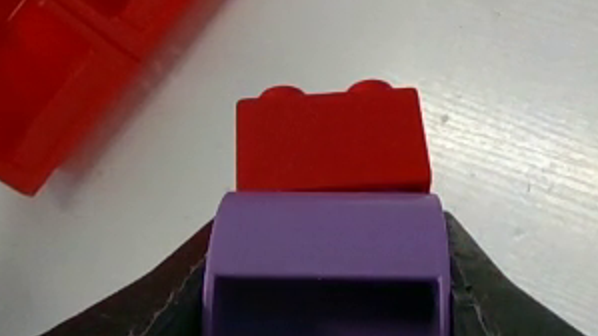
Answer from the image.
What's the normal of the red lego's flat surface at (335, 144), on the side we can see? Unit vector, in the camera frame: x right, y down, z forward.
[-0.08, -0.52, -0.85]
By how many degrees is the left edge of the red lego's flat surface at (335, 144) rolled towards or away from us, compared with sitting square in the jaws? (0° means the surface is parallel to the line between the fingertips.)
0°.
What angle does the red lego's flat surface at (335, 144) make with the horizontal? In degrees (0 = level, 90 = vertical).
34°.
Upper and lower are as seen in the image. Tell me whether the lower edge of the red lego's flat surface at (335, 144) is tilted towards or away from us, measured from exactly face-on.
Towards.
